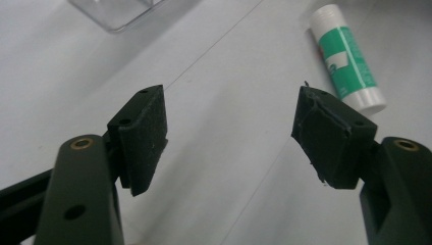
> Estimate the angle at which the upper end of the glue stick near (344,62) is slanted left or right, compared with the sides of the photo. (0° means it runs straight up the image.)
Left by 25 degrees
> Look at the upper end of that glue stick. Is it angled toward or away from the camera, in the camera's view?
Away
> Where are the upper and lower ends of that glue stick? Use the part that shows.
(319,9) and (369,115)
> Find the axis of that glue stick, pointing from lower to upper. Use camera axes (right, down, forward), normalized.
(-0.17, -0.92, 0.36)
